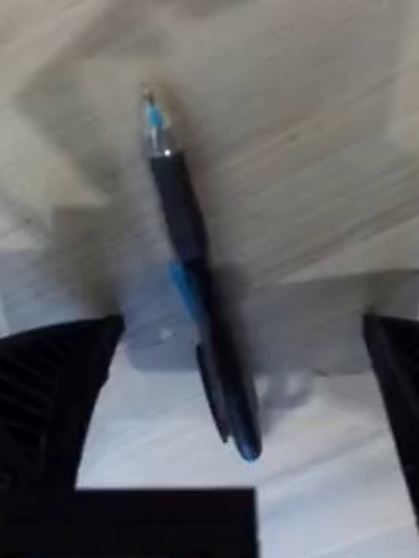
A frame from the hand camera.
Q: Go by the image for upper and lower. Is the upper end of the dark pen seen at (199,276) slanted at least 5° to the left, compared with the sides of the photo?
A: yep
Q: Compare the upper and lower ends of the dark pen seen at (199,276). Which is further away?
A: lower
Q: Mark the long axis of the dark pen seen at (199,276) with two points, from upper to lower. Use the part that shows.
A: (148,88) and (249,462)
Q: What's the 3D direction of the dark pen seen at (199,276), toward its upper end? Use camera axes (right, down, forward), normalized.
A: [-0.22, -0.85, -0.48]
